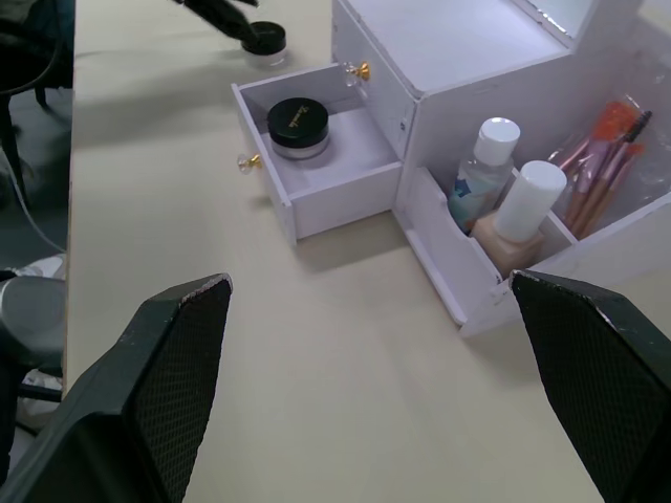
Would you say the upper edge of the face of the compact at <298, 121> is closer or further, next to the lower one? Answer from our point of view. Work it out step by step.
Normal (right, down, forward): (0.01, -0.49, -0.87)
Result: Further.
